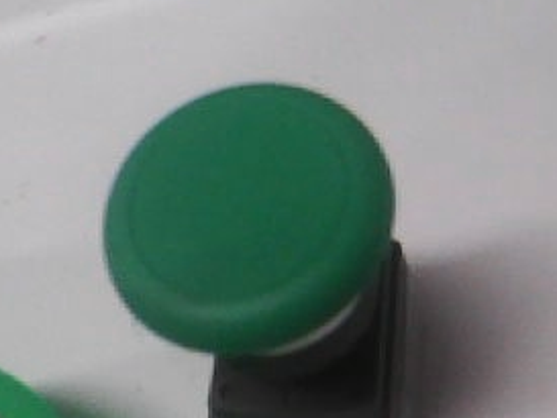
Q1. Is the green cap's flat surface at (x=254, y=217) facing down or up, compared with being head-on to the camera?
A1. up

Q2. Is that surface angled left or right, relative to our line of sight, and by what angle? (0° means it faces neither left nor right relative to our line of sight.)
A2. 12° left

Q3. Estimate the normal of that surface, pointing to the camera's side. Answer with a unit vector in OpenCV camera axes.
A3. x=-0.17, y=-0.47, z=-0.87

